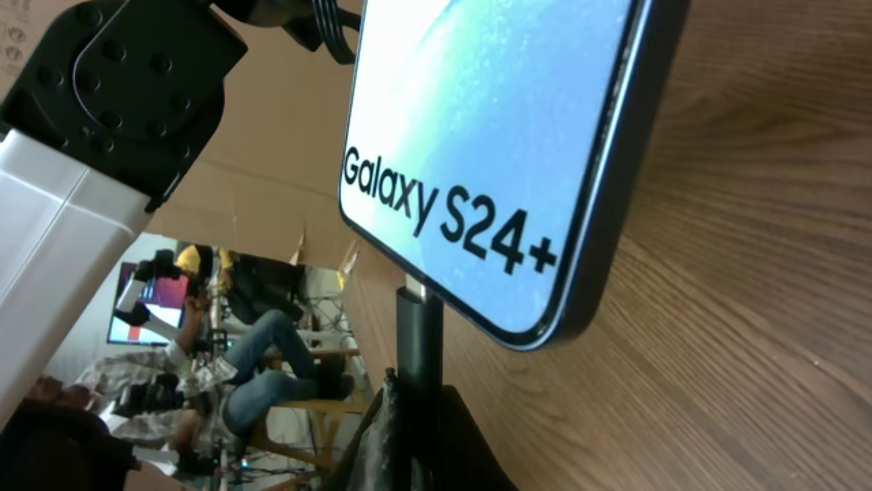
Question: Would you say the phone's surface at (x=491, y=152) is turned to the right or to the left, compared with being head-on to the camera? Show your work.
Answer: Normal (right, down, forward): x=-0.81, y=-0.05, z=-0.58
Result: Left

